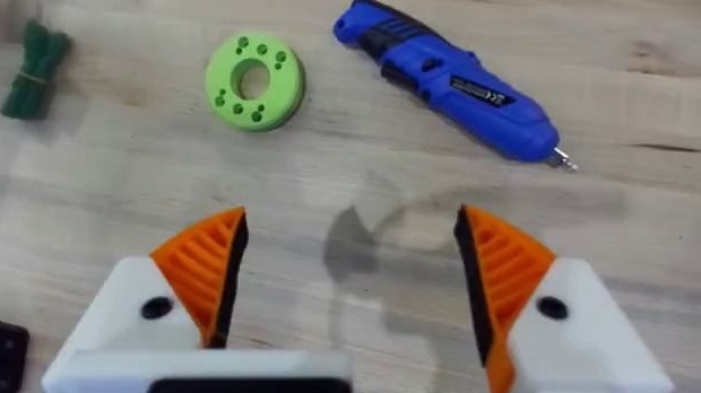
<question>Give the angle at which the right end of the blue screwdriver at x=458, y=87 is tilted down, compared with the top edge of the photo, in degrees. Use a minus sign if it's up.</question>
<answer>35</answer>
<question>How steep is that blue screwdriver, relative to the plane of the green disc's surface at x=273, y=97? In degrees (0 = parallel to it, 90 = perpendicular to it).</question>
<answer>3 degrees</answer>
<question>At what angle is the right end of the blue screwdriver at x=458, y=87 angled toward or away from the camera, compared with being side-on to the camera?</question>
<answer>10 degrees toward the camera</answer>
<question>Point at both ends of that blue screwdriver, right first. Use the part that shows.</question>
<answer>x=576, y=170 and x=344, y=7</answer>
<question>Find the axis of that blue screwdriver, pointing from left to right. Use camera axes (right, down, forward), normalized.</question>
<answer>(0.76, 0.63, -0.19)</answer>
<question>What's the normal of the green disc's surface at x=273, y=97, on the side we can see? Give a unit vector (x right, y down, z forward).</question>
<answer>(-0.15, -0.03, -0.99)</answer>
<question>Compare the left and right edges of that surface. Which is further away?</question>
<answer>the left edge</answer>
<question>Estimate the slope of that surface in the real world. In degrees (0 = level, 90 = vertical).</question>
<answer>0 degrees</answer>
